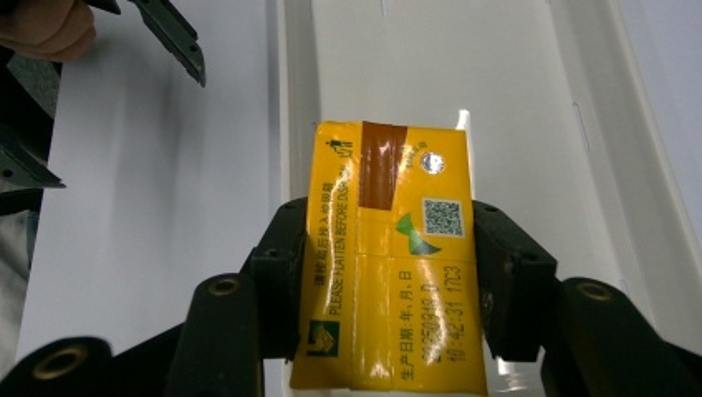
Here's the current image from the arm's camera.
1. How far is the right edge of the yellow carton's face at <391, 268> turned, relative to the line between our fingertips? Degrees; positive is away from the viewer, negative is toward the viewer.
1
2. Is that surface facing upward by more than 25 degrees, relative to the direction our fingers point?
Yes.
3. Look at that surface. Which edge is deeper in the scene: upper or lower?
Upper.
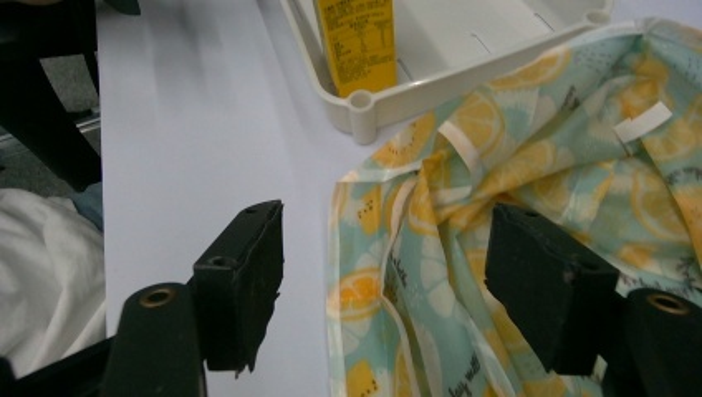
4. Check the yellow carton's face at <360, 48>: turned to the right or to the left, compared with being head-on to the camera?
Right.
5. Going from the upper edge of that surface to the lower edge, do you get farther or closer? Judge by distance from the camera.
Farther.
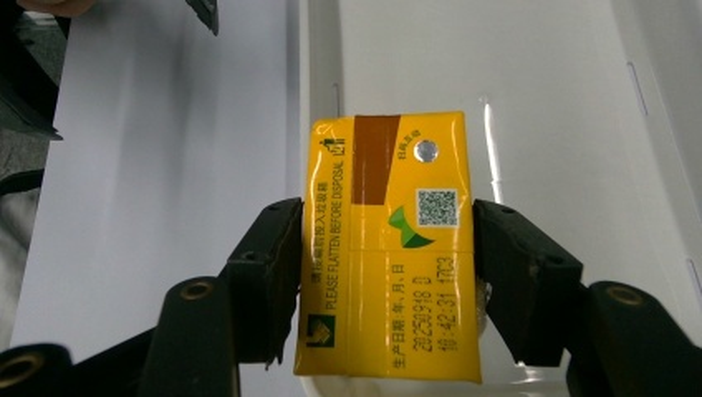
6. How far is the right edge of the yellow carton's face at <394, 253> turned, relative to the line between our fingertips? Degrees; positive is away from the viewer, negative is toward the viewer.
-8
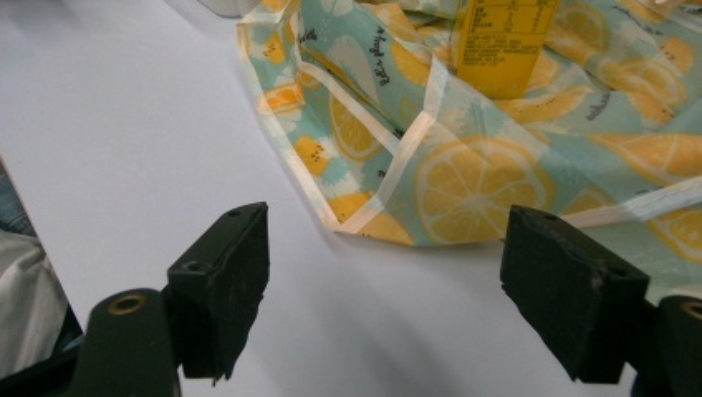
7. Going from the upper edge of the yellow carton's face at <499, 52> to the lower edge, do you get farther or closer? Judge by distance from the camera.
Farther.
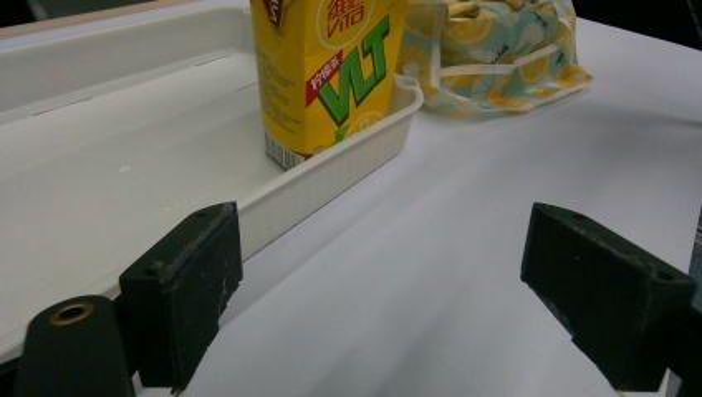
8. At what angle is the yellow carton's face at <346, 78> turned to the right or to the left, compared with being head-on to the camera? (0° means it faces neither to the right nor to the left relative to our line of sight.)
Right by 44 degrees.
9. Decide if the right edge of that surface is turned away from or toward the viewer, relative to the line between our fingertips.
Away.
